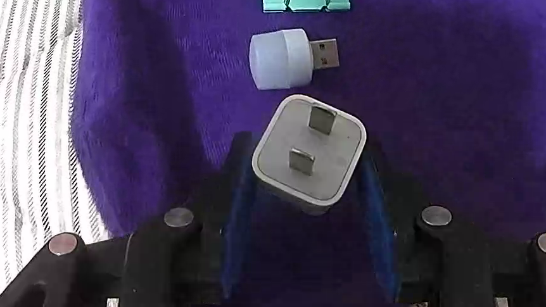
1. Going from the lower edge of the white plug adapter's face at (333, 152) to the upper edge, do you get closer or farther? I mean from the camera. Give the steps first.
Normal (right, down, forward): [0.07, -0.18, -0.98]
Result: Farther
